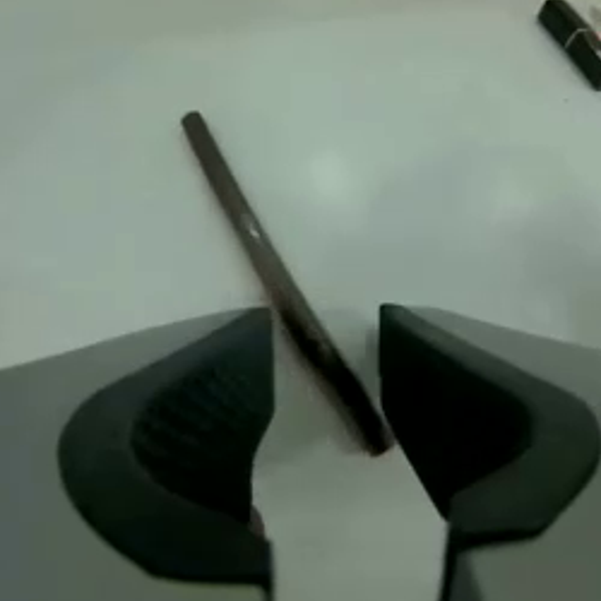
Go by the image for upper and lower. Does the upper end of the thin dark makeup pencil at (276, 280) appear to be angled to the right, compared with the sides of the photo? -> No
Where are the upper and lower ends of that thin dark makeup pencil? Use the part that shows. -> (189, 113) and (384, 452)
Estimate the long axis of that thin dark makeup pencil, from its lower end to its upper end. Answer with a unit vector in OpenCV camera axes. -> x=-0.51, y=-0.86, z=0.04
